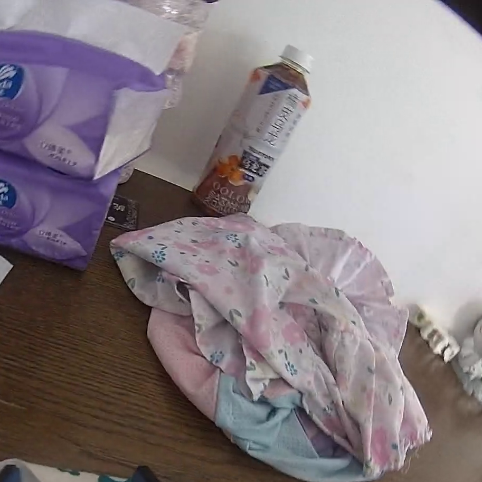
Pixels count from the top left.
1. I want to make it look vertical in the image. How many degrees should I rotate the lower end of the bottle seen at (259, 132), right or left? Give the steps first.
Ends: lower (211, 215); upper (303, 51)
Result: turn it 29 degrees right
